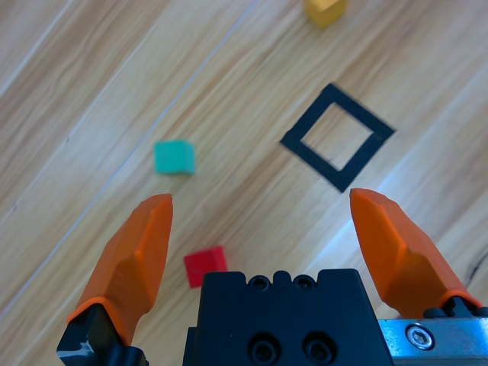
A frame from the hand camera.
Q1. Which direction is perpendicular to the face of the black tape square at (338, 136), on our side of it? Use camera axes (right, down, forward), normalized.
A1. [-0.18, -0.08, -0.98]

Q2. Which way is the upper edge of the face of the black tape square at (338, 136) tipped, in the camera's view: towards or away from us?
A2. away

